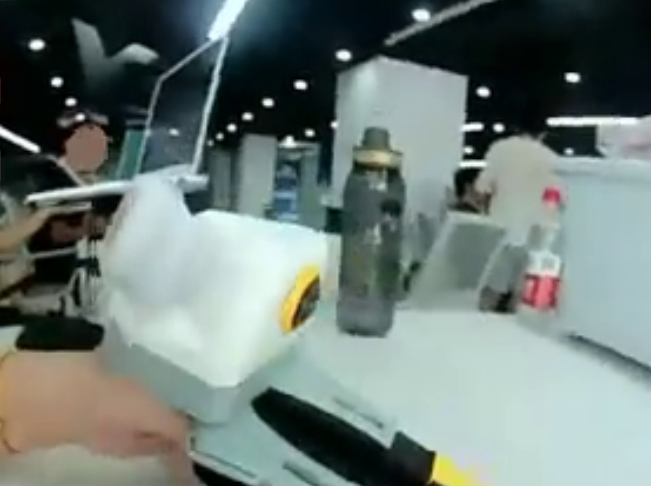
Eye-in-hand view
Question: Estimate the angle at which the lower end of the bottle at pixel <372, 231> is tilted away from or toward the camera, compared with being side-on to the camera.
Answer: away from the camera by 1°

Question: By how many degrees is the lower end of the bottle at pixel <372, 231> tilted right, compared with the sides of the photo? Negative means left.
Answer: -3

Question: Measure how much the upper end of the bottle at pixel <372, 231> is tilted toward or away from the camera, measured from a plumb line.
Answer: away from the camera by 2°

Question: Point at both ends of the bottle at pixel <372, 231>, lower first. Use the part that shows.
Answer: <366, 335> and <376, 127>

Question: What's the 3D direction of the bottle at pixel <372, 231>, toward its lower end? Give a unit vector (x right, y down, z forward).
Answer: (-0.04, 1.00, 0.04)

